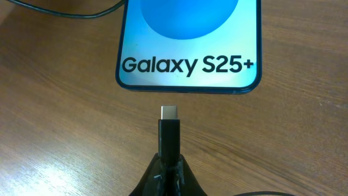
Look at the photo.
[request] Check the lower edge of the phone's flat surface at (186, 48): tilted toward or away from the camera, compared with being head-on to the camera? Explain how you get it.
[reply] Normal (right, down, forward): [-0.21, -0.20, -0.96]
Result: Toward.
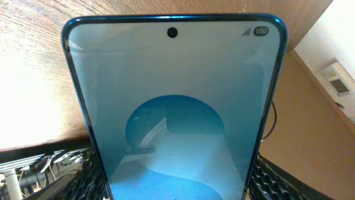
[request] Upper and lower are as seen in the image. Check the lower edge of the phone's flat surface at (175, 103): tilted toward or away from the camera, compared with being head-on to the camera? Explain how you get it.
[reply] Normal (right, down, forward): [-0.02, 0.44, -0.90]
Result: Away.
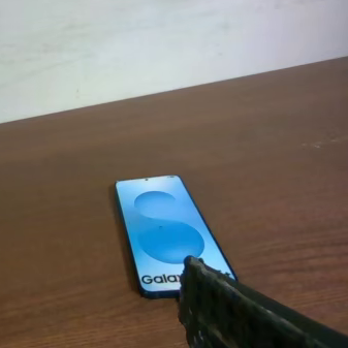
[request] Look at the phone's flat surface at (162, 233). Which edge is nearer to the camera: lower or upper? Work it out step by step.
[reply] Normal (right, down, forward): [0.05, -0.82, -0.56]
Result: Lower.
